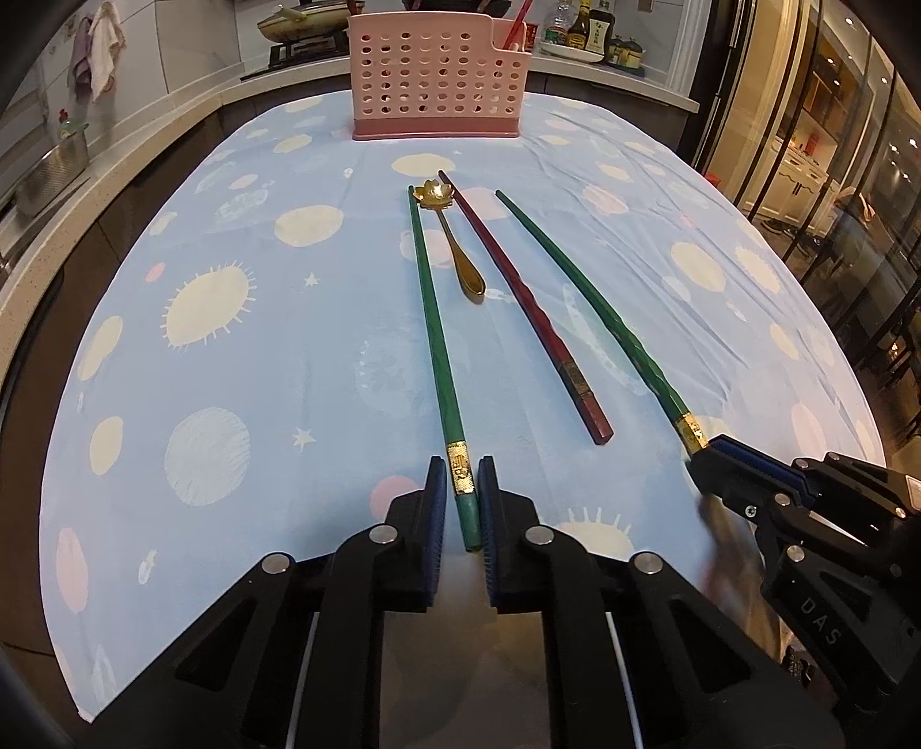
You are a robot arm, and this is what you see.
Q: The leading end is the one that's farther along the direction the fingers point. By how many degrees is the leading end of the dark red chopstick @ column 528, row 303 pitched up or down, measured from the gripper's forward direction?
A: 41 degrees up
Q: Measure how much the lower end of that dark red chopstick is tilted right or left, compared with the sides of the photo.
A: 32 degrees right
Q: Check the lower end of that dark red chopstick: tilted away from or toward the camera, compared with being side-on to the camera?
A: toward
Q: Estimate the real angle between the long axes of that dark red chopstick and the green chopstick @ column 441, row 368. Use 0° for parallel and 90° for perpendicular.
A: 8 degrees
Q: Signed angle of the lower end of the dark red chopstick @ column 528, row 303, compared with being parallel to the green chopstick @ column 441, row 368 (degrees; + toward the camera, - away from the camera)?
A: -3
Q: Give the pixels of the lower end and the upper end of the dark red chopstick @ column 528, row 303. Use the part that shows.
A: column 606, row 442 and column 439, row 171
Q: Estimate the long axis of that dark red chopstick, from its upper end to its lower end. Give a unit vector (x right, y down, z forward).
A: (0.31, 0.80, -0.51)
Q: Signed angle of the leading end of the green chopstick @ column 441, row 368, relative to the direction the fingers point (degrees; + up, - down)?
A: 42
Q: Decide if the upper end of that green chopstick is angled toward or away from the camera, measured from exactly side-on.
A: away
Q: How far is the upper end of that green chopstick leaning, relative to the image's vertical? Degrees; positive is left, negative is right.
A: 10
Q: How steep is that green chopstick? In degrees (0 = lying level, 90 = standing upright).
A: 1 degree
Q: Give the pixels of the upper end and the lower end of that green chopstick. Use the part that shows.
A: column 410, row 186 and column 476, row 550
